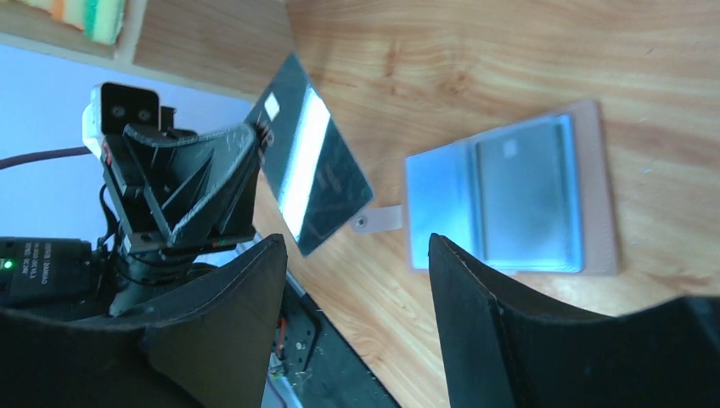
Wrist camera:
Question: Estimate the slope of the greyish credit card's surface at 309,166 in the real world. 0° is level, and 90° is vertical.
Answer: 17°

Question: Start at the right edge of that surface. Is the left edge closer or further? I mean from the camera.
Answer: further

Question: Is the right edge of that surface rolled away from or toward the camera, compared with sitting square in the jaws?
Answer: toward

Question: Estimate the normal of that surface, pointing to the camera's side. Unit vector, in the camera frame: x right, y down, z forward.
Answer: [-0.59, 0.12, -0.80]

